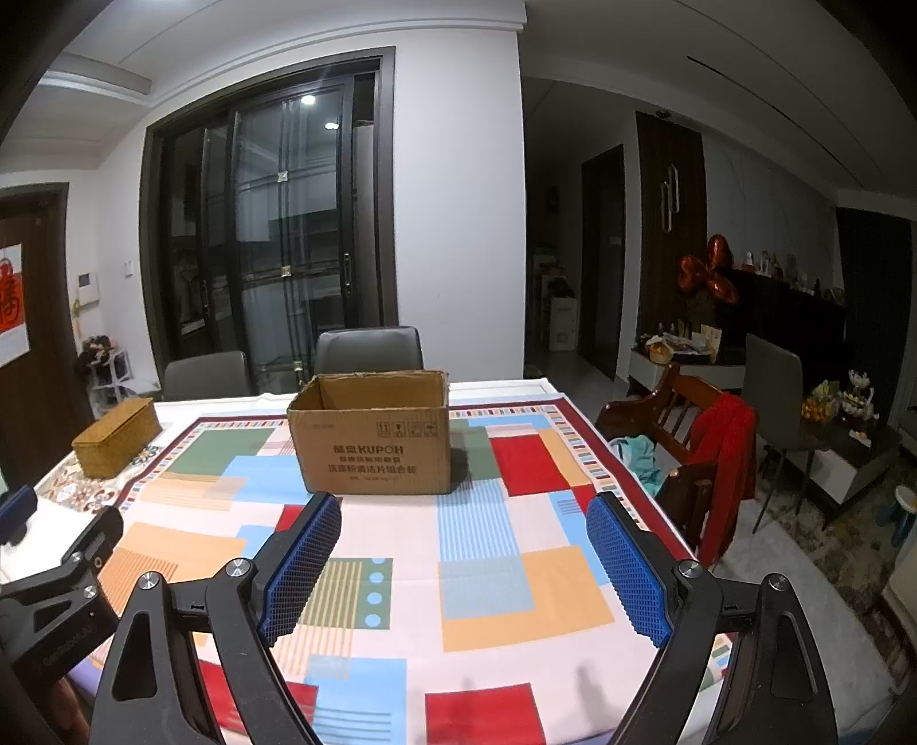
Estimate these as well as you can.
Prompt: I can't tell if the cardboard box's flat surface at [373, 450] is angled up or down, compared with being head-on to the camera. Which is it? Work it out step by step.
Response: Normal (right, down, forward): (0.01, 0.36, -0.93)
Result: Down.

